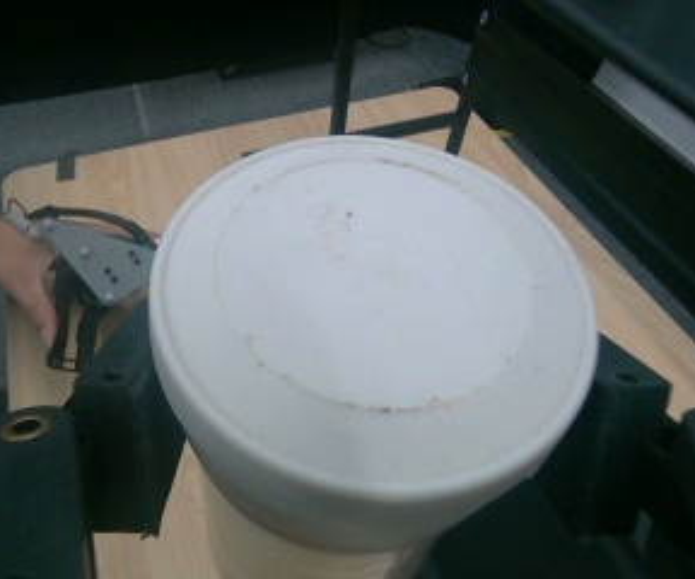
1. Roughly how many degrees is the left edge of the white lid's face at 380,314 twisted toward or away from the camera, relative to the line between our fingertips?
toward the camera by 3°
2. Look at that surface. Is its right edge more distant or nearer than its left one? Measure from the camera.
more distant
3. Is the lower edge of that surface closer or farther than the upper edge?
closer
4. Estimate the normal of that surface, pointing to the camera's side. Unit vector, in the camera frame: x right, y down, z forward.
x=0.13, y=-0.60, z=-0.79
